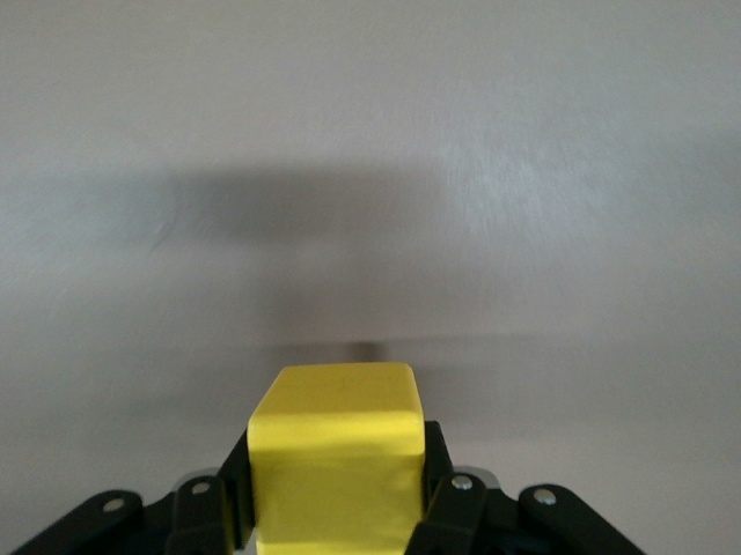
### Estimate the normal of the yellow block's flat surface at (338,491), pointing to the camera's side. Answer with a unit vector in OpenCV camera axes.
x=-0.02, y=0.15, z=-0.99

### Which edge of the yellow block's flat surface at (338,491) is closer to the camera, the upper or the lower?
the upper edge

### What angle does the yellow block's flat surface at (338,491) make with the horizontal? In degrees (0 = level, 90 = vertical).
2°

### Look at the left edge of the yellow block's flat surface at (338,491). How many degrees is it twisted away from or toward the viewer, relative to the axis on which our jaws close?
1° away from the viewer

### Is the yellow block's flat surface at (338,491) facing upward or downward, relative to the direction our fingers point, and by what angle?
2° downward

